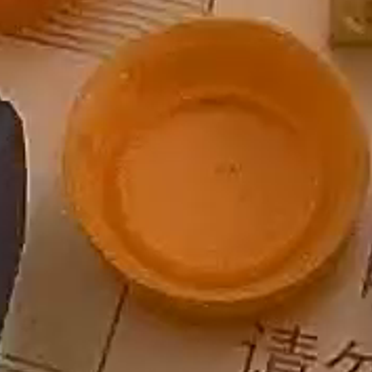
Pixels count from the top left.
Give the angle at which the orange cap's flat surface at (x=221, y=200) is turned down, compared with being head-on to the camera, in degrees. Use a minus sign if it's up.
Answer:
-20
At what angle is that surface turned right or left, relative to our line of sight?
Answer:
7 deg left
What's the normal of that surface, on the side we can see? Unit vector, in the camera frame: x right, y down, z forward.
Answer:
x=-0.14, y=-0.34, z=-0.93
